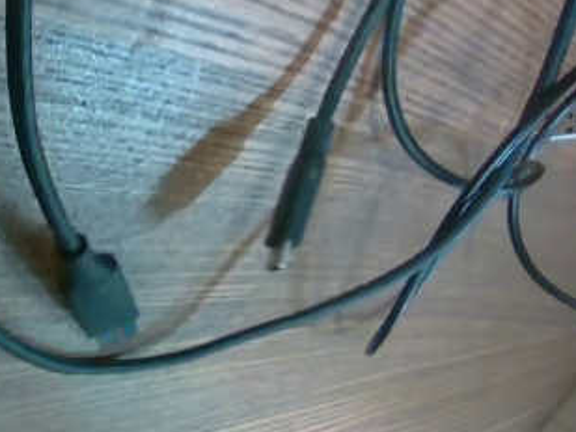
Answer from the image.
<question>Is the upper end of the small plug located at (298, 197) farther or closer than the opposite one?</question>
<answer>Closer</answer>
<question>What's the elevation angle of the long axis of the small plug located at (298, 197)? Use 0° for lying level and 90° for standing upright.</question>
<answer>2°</answer>
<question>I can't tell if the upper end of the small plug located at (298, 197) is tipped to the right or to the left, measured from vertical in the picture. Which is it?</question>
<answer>Right</answer>
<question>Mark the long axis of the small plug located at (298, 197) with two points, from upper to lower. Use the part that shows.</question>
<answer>(324, 119) and (273, 270)</answer>
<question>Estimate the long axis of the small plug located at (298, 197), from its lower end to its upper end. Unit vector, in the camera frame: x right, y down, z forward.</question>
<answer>[0.25, -0.87, -0.43]</answer>
